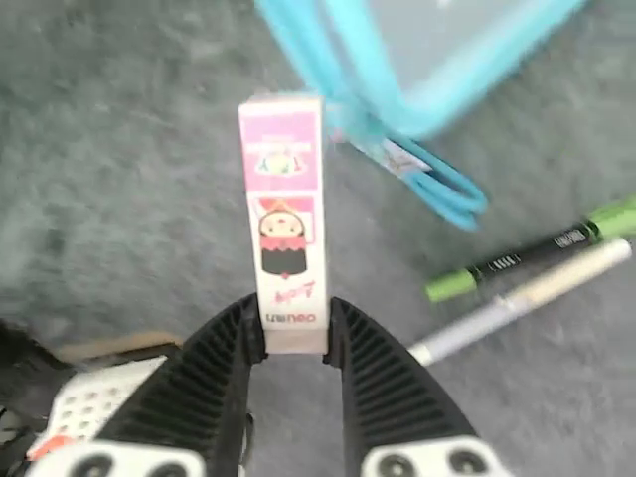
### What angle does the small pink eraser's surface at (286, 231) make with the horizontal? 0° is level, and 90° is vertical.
10 deg

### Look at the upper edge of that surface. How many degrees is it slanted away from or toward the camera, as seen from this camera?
22 deg toward

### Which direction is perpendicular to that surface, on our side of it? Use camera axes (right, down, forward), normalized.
(0.00, 0.39, -0.92)

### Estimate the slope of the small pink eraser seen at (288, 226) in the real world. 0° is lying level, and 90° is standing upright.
8 deg

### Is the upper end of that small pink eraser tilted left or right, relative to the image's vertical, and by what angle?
4 deg left

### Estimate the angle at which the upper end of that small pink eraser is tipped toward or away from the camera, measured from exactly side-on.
23 deg toward

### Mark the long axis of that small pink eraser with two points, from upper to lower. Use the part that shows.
(279, 94) and (295, 355)

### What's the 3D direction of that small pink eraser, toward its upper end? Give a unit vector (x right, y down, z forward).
(-0.03, -0.92, -0.39)

